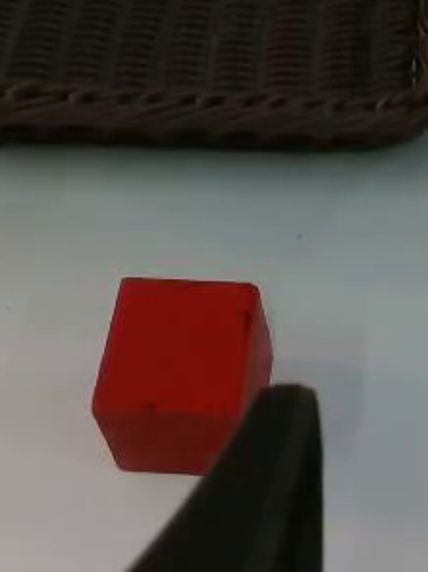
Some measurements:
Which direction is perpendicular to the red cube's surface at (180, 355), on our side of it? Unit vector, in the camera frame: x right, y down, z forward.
[-0.18, -0.51, -0.84]

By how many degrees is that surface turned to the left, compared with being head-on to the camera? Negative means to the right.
13

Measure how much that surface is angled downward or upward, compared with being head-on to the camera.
Upward by 28°

